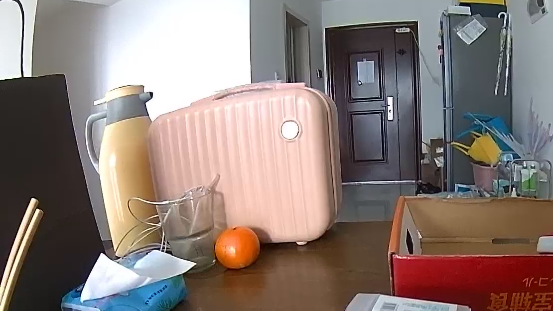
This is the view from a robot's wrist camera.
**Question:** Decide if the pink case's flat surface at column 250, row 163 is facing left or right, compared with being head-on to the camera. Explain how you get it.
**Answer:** Normal (right, down, forward): [-0.30, 0.13, -0.95]
Result: left

